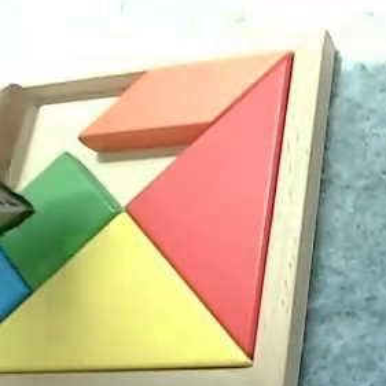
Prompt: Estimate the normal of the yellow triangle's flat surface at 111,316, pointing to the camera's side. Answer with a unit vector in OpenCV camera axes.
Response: [-0.53, -0.46, -0.71]

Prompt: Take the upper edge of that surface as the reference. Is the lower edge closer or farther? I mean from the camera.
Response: closer

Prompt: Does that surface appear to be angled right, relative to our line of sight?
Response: nope

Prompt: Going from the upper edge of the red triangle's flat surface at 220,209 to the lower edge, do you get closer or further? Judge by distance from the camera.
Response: closer

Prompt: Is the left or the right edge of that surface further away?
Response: left

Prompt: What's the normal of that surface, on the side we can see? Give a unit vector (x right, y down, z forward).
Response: [-0.53, -0.47, -0.71]

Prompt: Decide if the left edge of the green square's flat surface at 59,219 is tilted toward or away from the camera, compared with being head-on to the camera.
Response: away

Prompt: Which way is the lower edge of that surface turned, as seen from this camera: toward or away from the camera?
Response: toward

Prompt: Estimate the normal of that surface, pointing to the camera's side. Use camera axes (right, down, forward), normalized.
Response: [-0.53, -0.47, -0.71]

